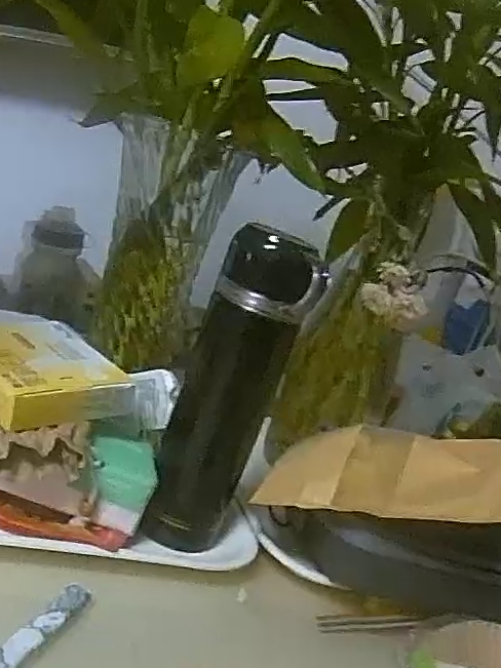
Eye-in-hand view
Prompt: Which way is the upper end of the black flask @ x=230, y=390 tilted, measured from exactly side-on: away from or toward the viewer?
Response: toward

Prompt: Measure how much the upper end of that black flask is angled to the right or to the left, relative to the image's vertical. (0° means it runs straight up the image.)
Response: 21° right

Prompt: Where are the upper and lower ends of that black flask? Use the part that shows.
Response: x=288, y=234 and x=169, y=546

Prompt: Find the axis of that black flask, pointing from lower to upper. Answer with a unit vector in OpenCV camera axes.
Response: (0.35, -0.90, -0.25)

